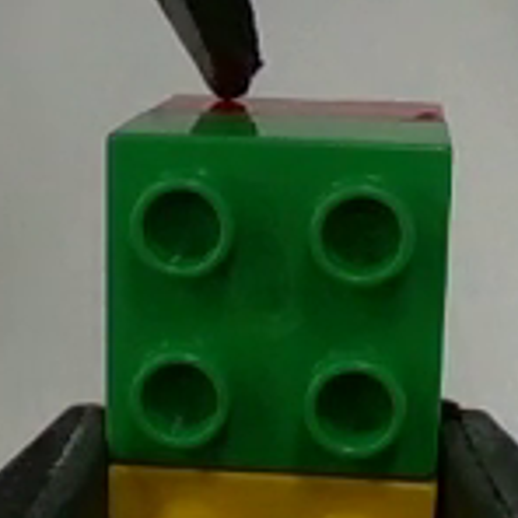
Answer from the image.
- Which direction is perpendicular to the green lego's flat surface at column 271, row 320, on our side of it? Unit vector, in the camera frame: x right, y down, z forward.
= [-0.11, 0.15, -0.98]
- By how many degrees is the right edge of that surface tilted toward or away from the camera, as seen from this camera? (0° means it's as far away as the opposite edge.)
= Toward by 6°
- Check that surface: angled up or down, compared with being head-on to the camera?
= Down
